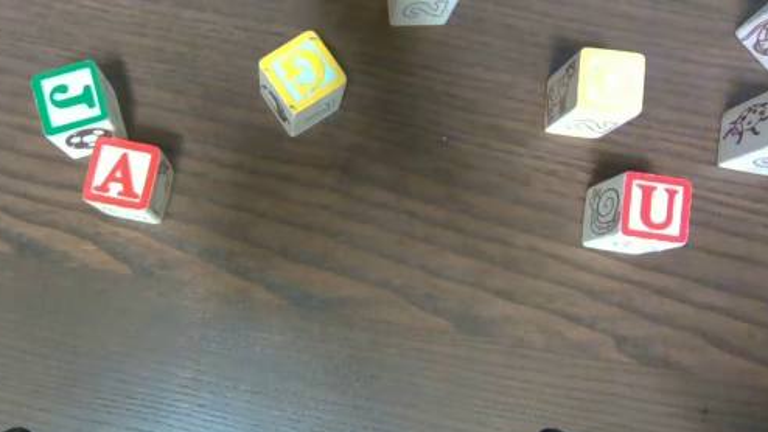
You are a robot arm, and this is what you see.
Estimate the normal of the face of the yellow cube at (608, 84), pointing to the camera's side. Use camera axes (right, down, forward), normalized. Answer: [0.20, -0.19, -0.96]
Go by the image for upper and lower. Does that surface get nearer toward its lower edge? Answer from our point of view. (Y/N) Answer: Y
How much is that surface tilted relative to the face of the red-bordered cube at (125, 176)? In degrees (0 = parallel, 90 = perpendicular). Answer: 1°
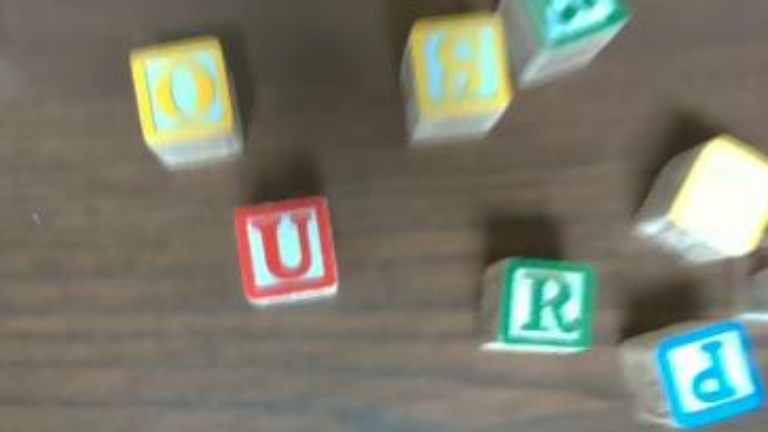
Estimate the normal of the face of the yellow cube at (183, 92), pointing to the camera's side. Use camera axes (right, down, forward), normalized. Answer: [0.08, -0.10, -0.99]
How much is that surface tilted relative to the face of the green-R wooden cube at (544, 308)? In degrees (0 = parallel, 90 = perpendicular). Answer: 3°
